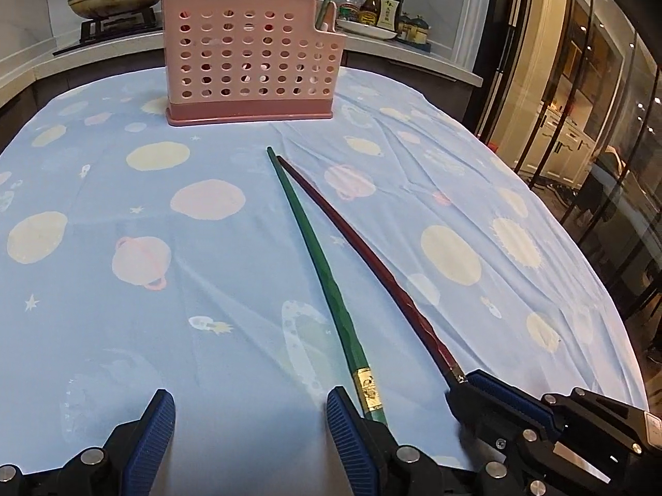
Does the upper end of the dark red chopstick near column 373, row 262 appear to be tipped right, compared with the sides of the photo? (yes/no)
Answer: No.
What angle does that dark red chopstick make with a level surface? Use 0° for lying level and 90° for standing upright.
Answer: 0 degrees.
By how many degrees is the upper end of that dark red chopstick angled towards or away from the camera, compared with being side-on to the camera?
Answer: Away by 29 degrees.
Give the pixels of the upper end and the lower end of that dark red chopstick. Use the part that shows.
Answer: column 277, row 157 and column 455, row 378
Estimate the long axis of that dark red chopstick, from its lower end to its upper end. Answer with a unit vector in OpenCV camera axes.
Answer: [-0.53, -0.68, 0.51]
